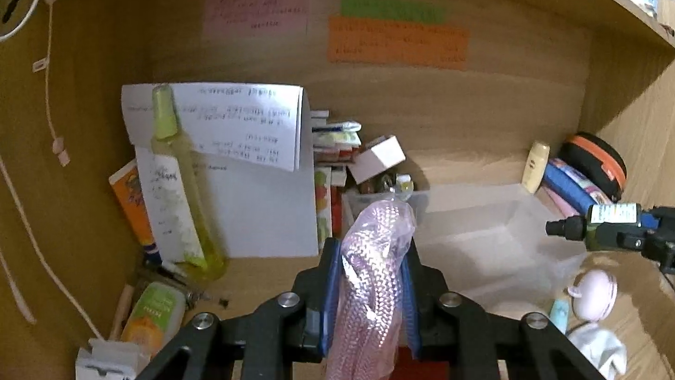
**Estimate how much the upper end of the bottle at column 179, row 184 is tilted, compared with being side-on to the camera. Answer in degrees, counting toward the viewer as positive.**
25

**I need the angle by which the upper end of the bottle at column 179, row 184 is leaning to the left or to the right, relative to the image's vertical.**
15 deg left.

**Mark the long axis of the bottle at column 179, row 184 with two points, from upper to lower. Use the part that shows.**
column 160, row 84 and column 213, row 279

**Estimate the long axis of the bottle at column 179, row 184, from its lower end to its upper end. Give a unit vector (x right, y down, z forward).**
(-0.04, -0.88, -0.47)

